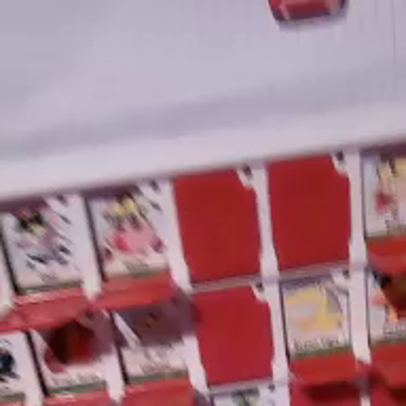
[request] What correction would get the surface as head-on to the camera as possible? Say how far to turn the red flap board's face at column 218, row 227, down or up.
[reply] turn it up by 8 degrees
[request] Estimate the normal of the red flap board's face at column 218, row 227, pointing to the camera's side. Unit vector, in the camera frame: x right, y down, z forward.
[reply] (-0.01, 0.12, -0.99)
